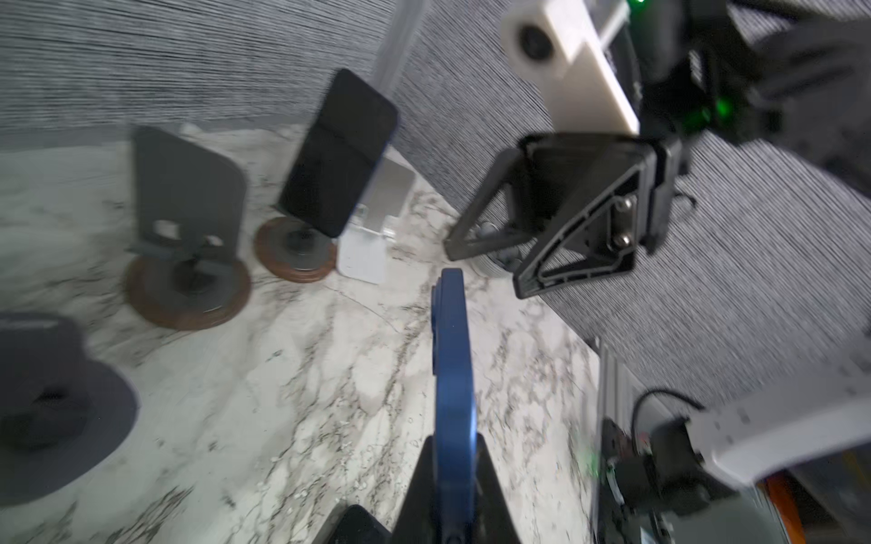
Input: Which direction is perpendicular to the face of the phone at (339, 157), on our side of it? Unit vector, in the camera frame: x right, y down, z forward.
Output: (0.02, 0.37, -0.93)
